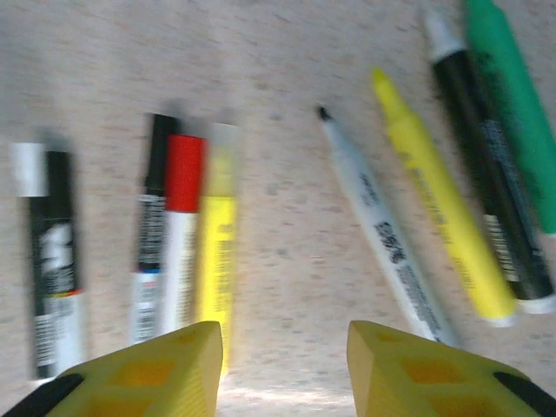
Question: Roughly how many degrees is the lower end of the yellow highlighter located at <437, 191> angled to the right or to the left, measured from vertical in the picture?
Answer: 28 deg to the right

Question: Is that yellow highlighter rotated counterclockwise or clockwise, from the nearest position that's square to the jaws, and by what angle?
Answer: 29 deg counterclockwise

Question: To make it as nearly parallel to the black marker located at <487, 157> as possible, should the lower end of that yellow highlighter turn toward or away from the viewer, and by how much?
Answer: 0 deg

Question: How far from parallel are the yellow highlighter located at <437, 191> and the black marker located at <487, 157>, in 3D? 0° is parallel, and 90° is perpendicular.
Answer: 8 deg

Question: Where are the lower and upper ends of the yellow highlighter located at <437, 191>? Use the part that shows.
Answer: <508, 326> and <373, 70>

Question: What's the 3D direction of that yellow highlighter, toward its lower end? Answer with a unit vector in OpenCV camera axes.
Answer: [0.43, 0.90, -0.10]

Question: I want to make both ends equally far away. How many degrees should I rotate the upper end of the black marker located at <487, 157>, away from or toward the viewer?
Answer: 0 deg

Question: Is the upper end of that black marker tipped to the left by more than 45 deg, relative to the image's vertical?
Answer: Nope

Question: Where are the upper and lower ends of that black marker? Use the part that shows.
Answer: <431, 7> and <543, 313>

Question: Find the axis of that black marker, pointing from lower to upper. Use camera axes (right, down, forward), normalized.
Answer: [-0.32, -0.95, 0.05]

